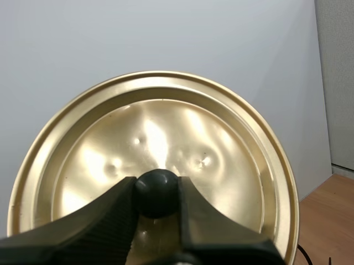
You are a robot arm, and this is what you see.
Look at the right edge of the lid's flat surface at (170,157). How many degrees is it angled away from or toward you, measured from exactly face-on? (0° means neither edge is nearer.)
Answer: toward me by 2°
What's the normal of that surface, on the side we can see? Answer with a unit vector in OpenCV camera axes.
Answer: x=0.00, y=-0.24, z=-0.97
